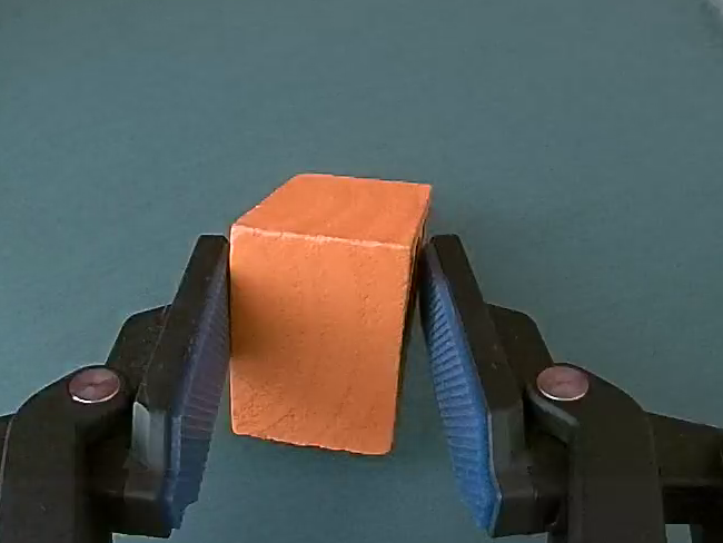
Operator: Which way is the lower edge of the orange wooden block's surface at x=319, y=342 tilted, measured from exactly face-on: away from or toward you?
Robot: away
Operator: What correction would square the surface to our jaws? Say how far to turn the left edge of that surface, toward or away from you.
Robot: turn it toward me by 11°
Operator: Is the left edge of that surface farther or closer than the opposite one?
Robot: farther
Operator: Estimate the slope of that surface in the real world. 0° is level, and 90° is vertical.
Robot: 49°
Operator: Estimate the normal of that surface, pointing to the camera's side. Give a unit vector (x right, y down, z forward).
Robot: [-0.15, 0.39, -0.91]
